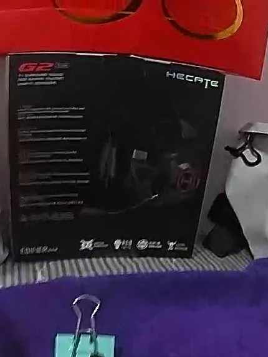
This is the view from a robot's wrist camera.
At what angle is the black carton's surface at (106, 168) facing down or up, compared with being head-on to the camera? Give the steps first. Normal (right, down, forward): [0.26, 0.25, -0.93]
Result: down by 13 degrees
